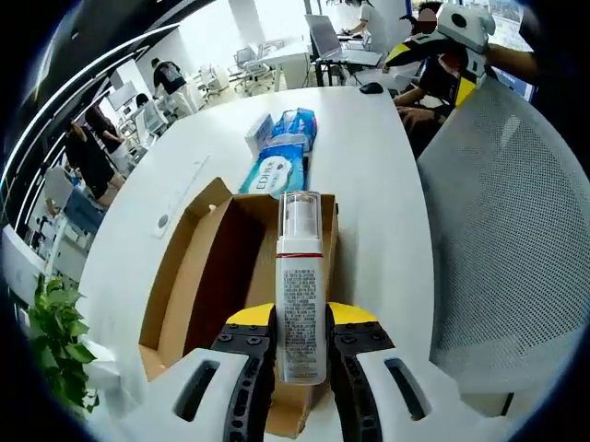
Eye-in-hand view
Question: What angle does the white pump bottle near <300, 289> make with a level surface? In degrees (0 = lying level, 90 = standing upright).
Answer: 12 degrees

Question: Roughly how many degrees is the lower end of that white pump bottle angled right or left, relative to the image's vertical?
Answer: 0 degrees

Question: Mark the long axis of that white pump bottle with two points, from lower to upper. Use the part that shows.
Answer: <301, 386> and <300, 191>

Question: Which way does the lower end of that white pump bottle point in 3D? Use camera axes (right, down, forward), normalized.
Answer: (-0.01, 0.94, -0.35)

